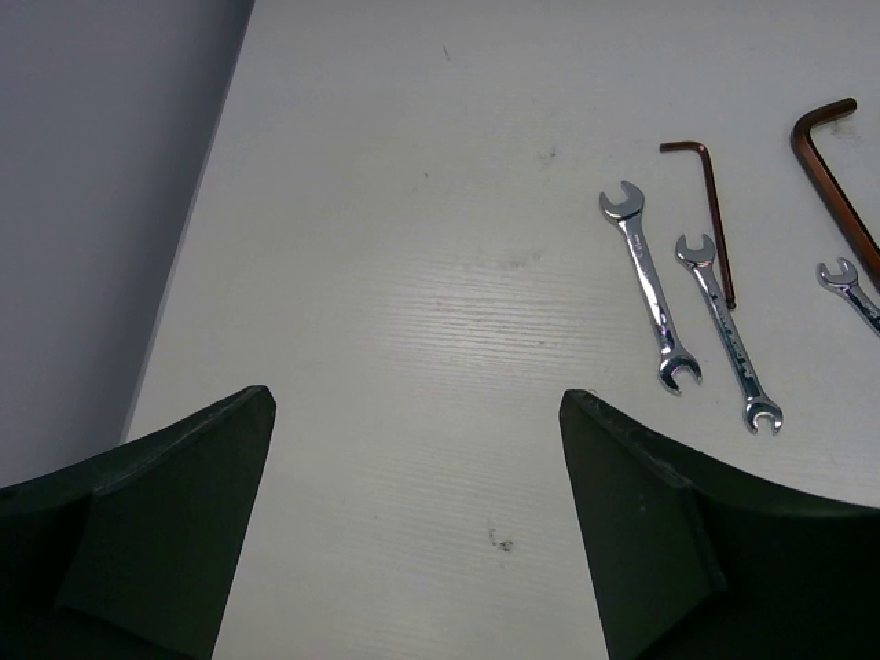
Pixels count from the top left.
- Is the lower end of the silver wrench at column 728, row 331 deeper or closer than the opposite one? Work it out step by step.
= Ends: lower column 769, row 435; upper column 688, row 233
Axis, upper to lower (right, down, forward): [0.21, 0.92, -0.32]
Result: closer
